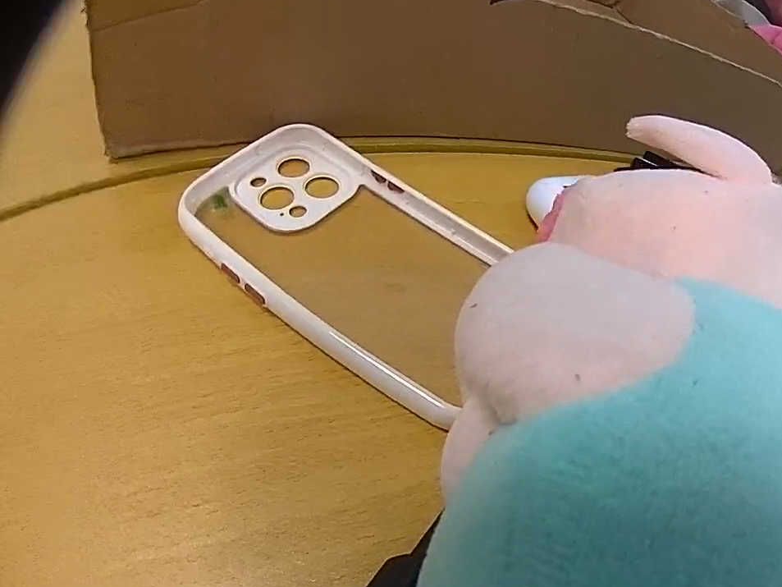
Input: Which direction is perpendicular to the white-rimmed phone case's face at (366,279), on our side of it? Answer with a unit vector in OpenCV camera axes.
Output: x=0.12, y=-0.63, z=-0.76
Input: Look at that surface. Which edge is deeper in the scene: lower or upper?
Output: Upper.
